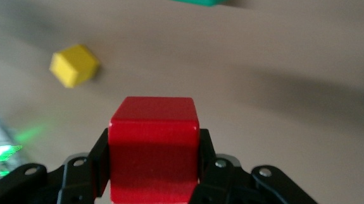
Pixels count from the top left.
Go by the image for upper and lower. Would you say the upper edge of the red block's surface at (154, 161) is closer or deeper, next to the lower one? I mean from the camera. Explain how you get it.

Normal (right, down, forward): [-0.01, 0.26, -0.97]
Result: Closer

